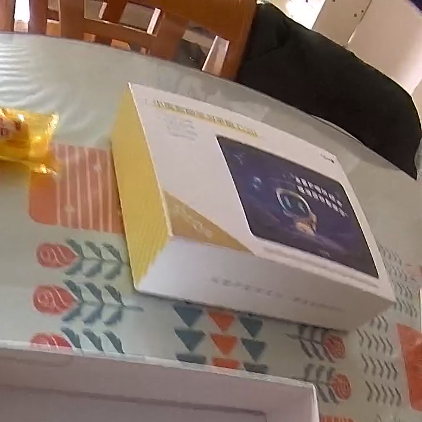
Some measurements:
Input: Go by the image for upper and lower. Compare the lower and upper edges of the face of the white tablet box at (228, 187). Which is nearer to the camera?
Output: Lower.
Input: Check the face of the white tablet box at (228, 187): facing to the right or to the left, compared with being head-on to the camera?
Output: Right.
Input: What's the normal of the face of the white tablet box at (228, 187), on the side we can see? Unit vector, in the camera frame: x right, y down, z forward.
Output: [0.46, -0.62, -0.63]
